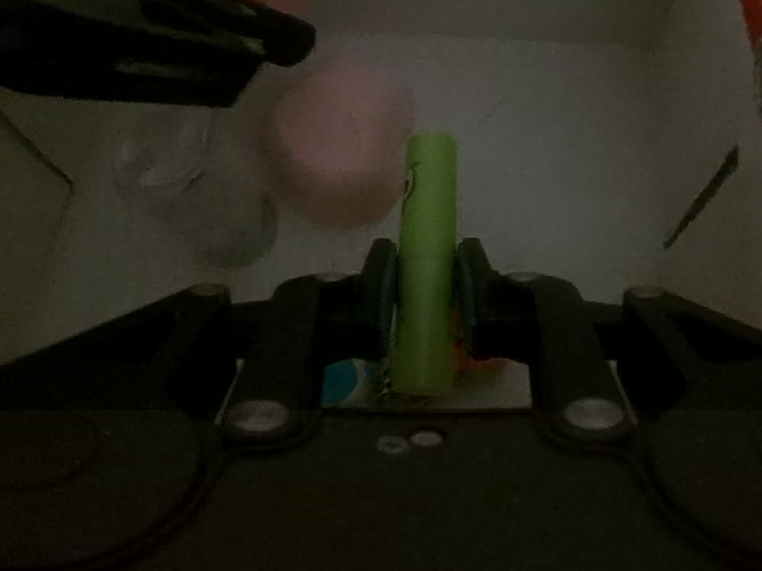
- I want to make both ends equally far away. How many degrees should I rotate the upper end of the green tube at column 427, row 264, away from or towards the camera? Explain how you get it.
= Ends: upper column 429, row 132; lower column 423, row 395
Axis, lower to upper (right, down, forward): (0.06, -0.94, 0.33)
Result: Turn it 23 degrees towards the camera
